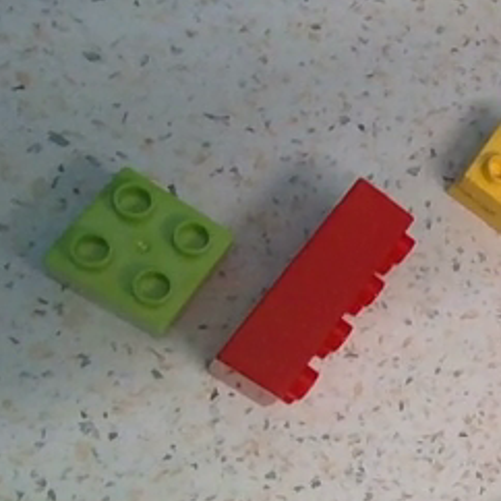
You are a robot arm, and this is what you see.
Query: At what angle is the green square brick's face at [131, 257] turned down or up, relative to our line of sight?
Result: 12 deg up
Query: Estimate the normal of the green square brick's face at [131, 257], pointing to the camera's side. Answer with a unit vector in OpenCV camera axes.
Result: x=0.09, y=-0.21, z=-0.97
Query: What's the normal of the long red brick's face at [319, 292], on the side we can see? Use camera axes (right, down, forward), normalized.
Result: x=0.12, y=-0.22, z=-0.97
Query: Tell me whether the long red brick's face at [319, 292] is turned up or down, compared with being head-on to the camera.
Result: up
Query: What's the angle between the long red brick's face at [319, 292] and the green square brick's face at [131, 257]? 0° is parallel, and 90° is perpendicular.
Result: 2 deg
